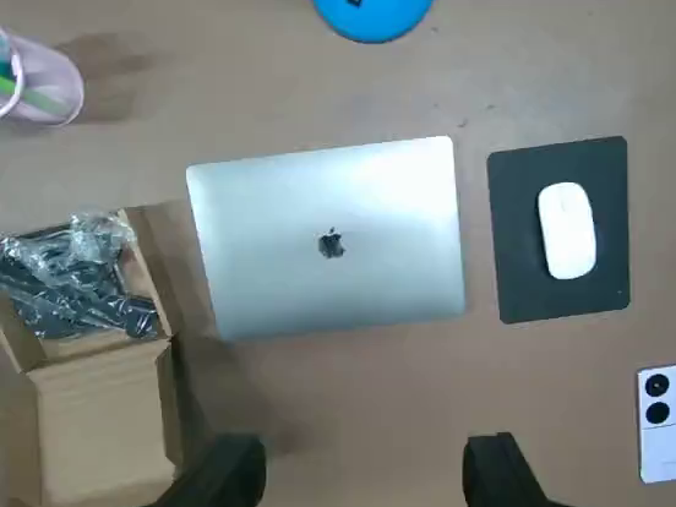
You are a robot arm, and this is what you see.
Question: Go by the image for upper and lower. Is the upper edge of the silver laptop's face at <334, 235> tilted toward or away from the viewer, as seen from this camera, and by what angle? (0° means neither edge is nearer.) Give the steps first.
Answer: Normal (right, down, forward): x=-0.11, y=0.15, z=-0.98
Result: toward the viewer by 7 degrees

